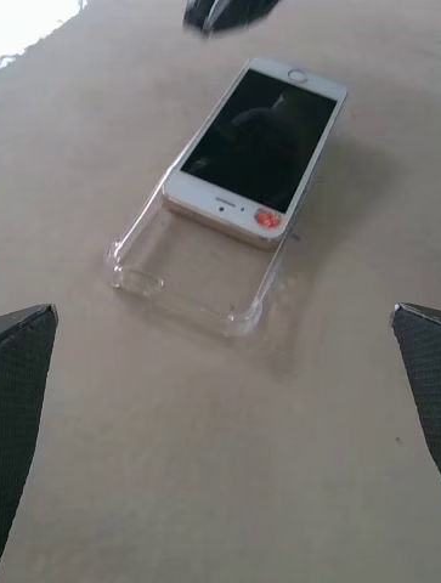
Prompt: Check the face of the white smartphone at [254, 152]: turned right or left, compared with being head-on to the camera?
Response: right

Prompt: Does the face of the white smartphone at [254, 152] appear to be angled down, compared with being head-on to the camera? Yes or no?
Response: no

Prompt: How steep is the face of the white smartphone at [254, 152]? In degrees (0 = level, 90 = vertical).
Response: 5 deg

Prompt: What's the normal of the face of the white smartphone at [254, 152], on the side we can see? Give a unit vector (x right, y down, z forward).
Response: x=0.19, y=-0.50, z=-0.84

